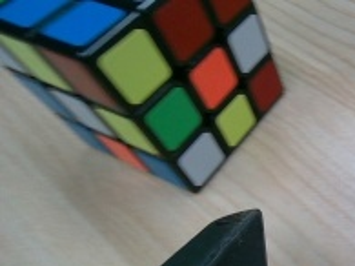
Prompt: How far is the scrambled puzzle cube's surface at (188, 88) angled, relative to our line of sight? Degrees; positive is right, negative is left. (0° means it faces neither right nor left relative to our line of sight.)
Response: 41

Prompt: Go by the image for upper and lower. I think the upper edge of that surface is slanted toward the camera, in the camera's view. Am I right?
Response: yes

